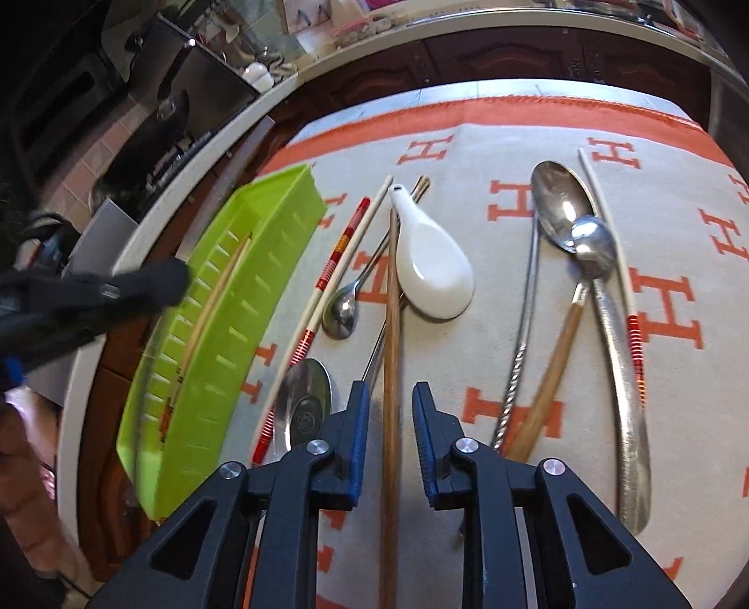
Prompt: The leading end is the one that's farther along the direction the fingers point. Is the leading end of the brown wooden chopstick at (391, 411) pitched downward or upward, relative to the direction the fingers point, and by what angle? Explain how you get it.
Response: Ends: upper (393, 208); lower (388, 608)
Axis, lower to upper (right, down, forward): (0.04, -0.87, 0.49)
Fingers: (0.04, -0.20, 0.98)
Result: upward by 49 deg

